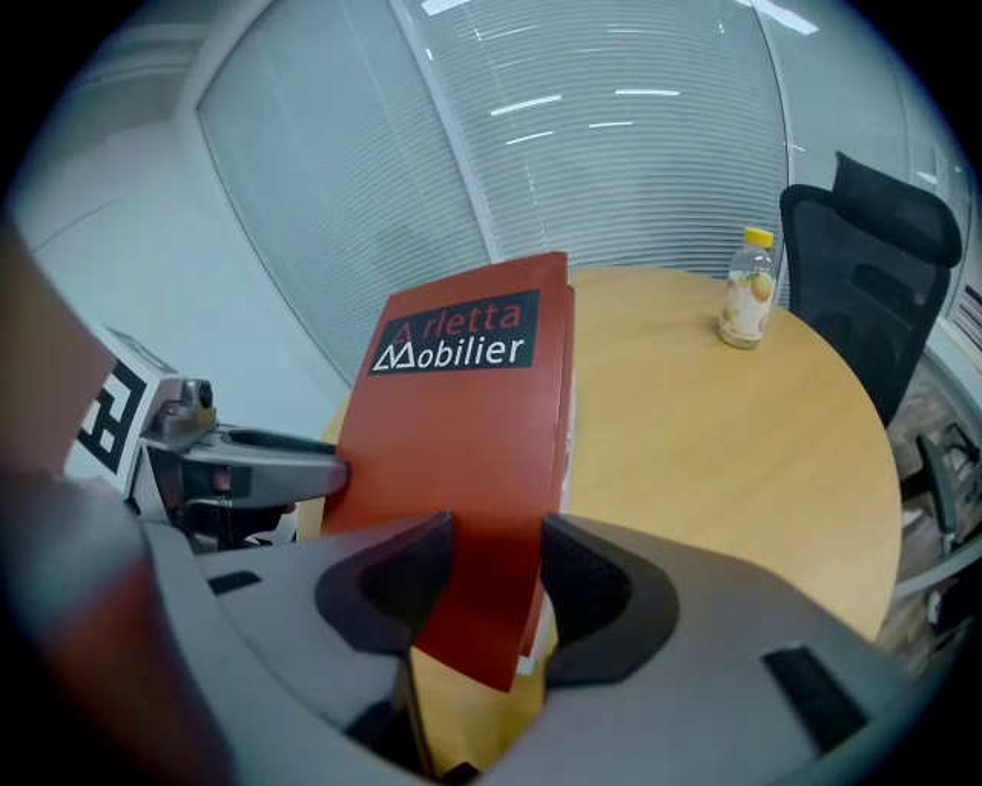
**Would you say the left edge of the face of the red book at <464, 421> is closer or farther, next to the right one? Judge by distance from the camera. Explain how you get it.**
Normal (right, down, forward): [-0.38, -0.33, -0.86]
Result: farther

